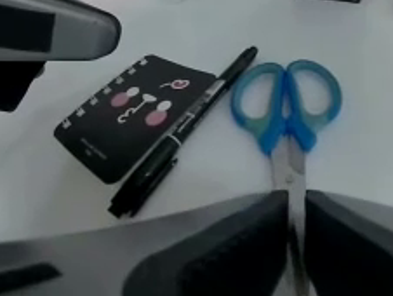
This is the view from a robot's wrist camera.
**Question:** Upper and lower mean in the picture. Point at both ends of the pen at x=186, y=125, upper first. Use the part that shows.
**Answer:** x=254, y=46 and x=115, y=215

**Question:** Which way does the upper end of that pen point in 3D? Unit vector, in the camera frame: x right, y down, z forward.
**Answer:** (0.55, -0.75, 0.37)

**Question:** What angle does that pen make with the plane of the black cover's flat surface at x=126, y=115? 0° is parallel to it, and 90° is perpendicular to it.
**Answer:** 0 degrees.

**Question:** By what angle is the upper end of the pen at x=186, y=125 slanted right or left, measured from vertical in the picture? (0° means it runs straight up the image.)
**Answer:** 40 degrees right.

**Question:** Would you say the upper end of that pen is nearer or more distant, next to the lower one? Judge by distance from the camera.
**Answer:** More distant.

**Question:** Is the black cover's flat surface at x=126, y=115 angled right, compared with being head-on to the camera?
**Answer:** No.

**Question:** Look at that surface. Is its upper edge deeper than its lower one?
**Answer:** Yes.

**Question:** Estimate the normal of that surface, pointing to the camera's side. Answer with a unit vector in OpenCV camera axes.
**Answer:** (-0.28, -0.57, -0.77)

